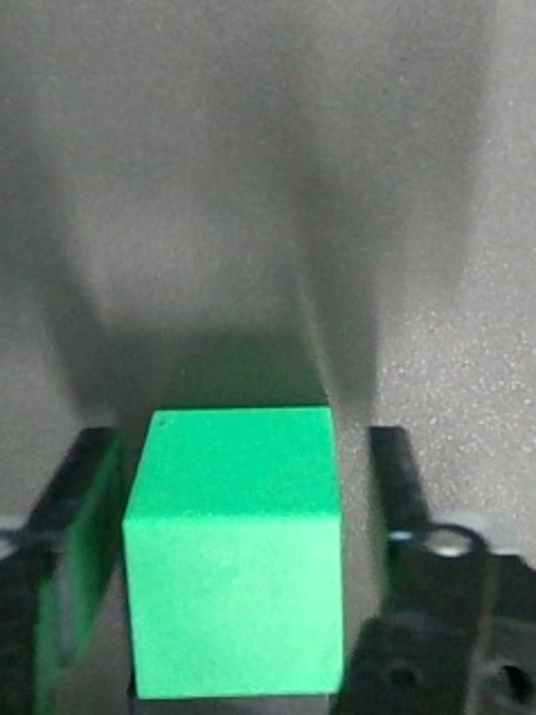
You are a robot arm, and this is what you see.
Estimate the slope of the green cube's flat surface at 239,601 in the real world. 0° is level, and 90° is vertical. 6°.
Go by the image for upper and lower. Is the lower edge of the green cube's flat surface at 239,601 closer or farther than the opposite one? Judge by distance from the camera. Farther.
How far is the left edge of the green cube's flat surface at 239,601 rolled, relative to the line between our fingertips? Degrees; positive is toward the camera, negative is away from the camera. 3
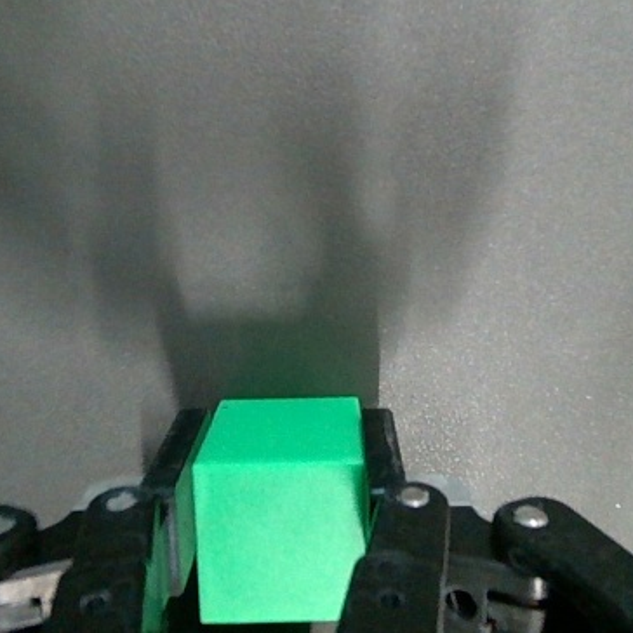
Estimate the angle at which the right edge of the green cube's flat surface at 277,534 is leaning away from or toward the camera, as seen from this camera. 4° toward.
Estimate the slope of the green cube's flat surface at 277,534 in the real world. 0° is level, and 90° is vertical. 16°.
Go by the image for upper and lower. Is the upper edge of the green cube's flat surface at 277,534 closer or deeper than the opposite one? Closer.
